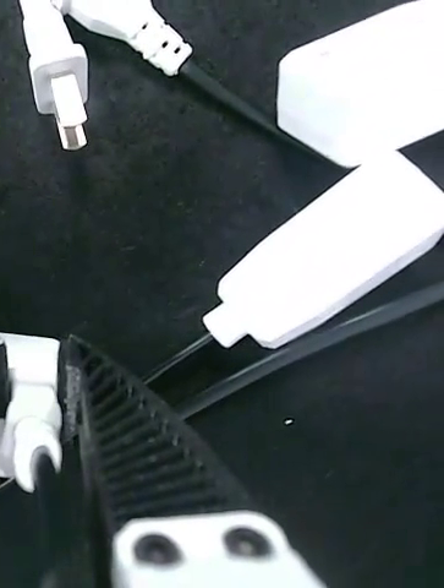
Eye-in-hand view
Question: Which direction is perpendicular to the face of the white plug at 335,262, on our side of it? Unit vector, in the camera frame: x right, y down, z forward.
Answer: [-0.05, -0.02, -1.00]

